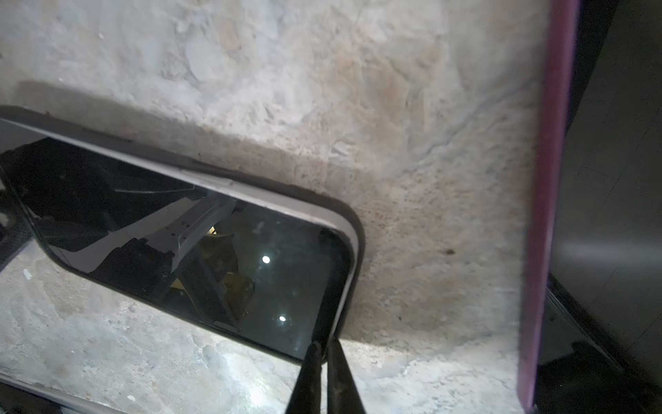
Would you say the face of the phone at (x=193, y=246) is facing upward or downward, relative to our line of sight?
Downward
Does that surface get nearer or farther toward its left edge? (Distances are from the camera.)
Farther
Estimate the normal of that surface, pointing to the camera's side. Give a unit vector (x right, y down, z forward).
(-0.19, 0.36, -0.91)
